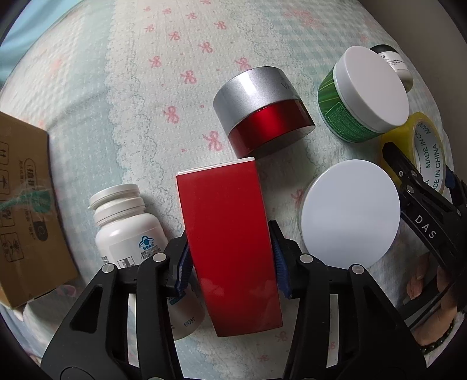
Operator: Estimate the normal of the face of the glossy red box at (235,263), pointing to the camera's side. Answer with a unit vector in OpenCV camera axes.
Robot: [0.01, -0.04, -1.00]
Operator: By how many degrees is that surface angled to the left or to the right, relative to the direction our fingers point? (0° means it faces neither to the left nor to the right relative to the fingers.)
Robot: 0 degrees
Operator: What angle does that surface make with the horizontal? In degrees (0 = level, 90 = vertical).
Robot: 4 degrees
